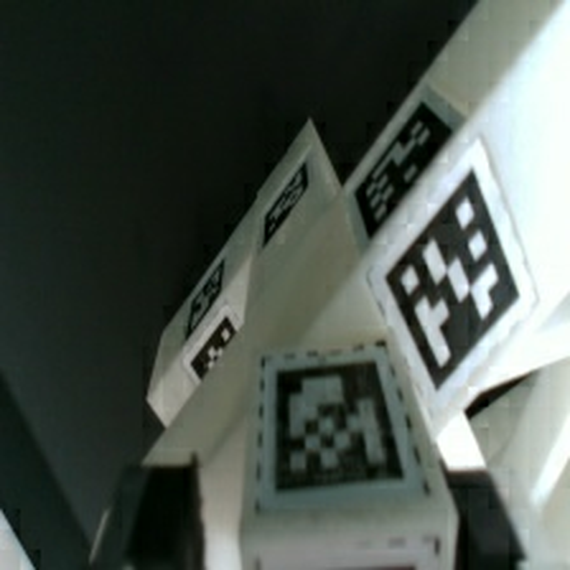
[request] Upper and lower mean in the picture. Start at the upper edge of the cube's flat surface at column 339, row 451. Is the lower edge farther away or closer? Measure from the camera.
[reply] Closer
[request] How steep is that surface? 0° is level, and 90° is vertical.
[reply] 89 deg
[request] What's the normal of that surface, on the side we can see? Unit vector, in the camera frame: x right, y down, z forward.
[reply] (-0.01, -0.92, -0.39)
